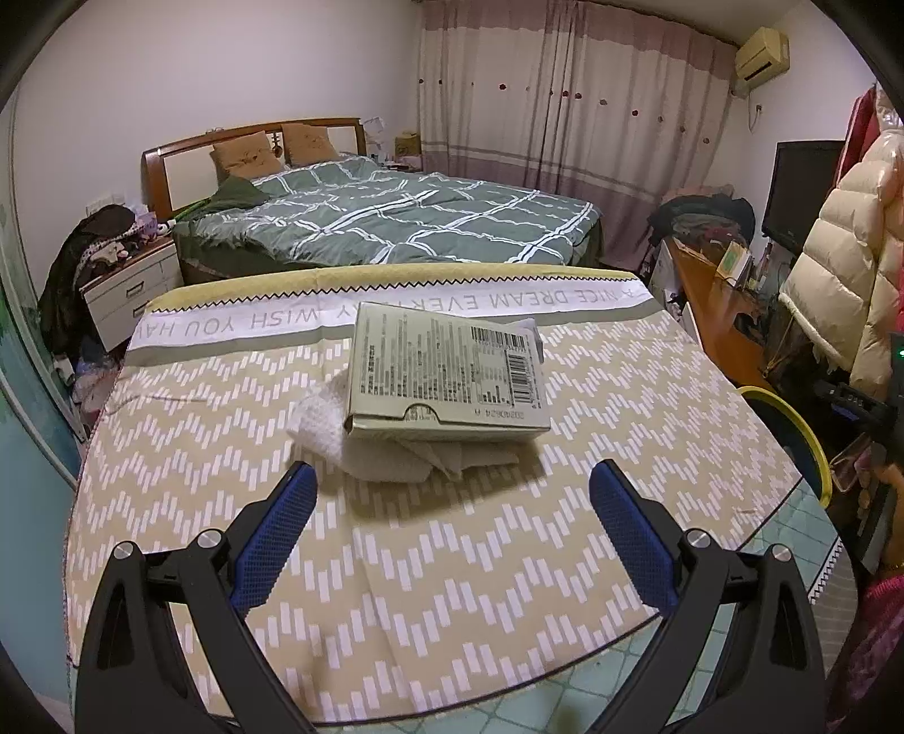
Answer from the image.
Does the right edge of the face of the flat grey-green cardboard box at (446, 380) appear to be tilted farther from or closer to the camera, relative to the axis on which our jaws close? Farther
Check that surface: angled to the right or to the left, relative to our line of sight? Right
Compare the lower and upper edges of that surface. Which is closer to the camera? Lower
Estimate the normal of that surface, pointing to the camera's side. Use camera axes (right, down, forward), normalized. [0.35, -0.46, -0.81]
